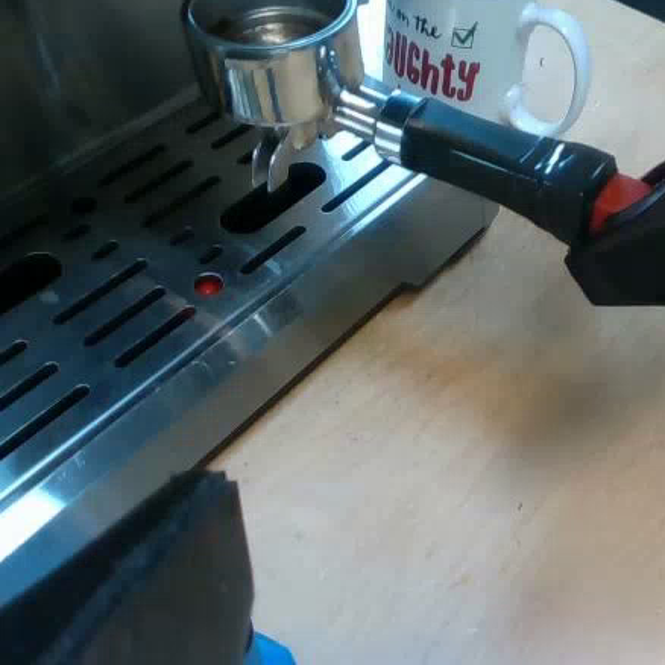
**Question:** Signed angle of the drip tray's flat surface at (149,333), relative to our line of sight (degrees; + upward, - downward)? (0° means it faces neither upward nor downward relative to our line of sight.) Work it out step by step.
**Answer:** Normal (right, down, forward): (0.01, -0.65, -0.76)
Result: 41

